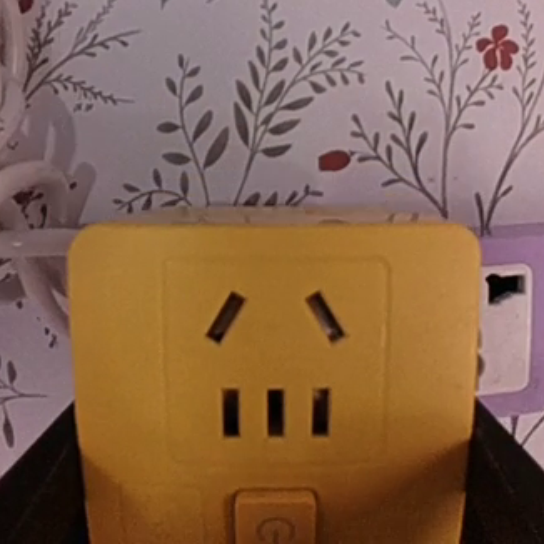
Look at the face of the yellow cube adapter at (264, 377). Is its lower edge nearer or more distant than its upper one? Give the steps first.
Normal (right, down, forward): (-0.01, 0.16, -0.99)
Result: more distant
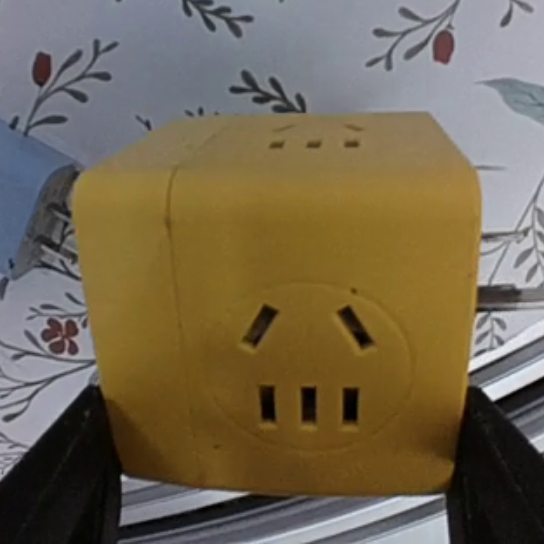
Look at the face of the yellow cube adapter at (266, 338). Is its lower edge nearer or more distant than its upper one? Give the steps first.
Normal (right, down, forward): (-0.12, 0.39, -0.91)
Result: more distant
